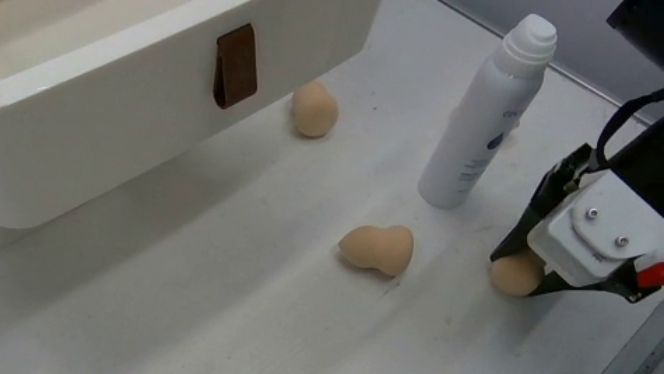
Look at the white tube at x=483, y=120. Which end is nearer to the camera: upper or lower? The upper end.
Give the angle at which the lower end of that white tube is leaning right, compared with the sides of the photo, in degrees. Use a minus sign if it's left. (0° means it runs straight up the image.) -32
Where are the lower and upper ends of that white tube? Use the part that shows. x=430, y=204 and x=547, y=19
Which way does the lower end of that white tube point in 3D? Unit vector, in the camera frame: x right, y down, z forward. (-0.25, 0.68, 0.69)
